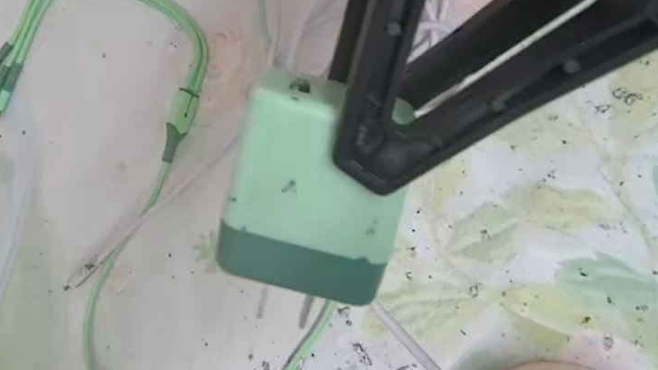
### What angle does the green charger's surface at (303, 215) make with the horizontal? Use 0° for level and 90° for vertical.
32 deg

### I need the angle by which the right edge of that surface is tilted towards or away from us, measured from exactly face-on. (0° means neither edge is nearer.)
Towards us by 3 deg

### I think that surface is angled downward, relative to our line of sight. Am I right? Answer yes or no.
Yes

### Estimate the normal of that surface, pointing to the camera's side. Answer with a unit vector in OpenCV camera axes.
(-0.01, 0.39, -0.92)

